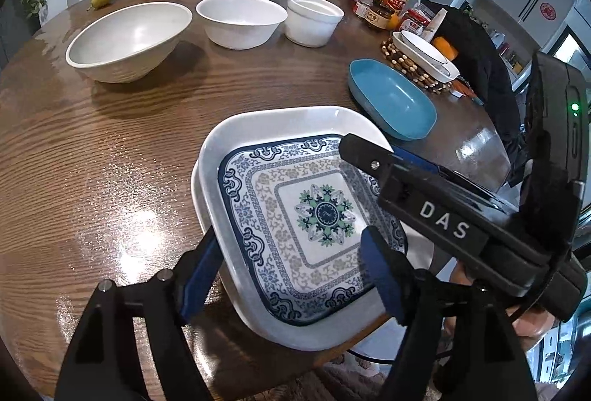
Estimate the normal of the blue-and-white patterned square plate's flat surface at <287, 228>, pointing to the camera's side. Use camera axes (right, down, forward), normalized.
(0.33, -0.29, -0.90)

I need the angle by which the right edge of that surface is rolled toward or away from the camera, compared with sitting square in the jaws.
19 degrees away

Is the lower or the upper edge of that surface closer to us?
lower

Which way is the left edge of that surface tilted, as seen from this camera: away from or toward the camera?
toward

